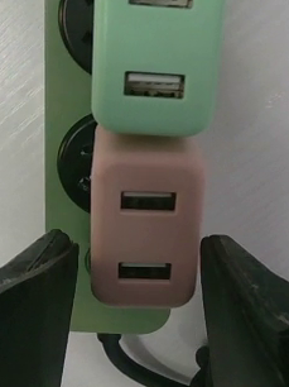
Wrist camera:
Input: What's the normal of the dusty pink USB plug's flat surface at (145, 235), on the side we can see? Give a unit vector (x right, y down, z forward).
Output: x=-0.05, y=0.40, z=-0.92
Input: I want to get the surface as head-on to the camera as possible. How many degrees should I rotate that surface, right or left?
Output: Turn it 3° right.
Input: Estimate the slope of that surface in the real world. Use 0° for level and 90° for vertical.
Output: 4°.
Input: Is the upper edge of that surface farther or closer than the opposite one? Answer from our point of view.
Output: Closer.
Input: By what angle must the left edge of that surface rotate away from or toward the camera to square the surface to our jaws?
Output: Turn it 2° toward the camera.
